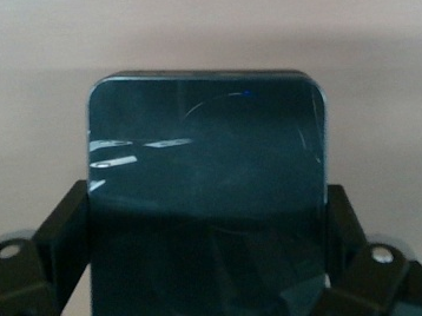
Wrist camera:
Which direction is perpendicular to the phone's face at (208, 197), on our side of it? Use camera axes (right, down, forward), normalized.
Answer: (-0.12, 0.22, -0.97)
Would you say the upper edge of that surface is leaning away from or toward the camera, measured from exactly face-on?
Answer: toward
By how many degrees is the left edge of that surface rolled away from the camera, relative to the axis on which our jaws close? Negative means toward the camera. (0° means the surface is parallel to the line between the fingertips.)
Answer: 3
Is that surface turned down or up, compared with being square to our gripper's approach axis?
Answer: up
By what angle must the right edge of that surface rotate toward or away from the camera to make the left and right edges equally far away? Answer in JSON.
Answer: {"turn": "away", "degrees": 7}
